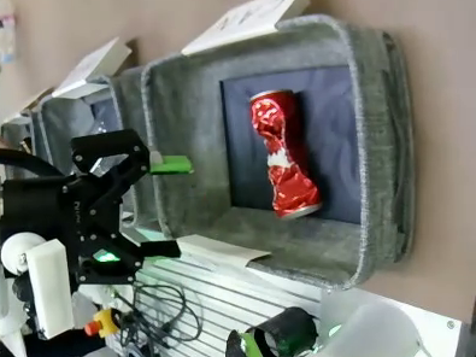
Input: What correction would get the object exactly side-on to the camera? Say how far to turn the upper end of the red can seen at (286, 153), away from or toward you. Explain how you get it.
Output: Ends: upper (270, 90); lower (298, 217)
Axis, lower to upper (right, down, forward): x=-0.21, y=-0.98, z=-0.03
Result: 0 deg.
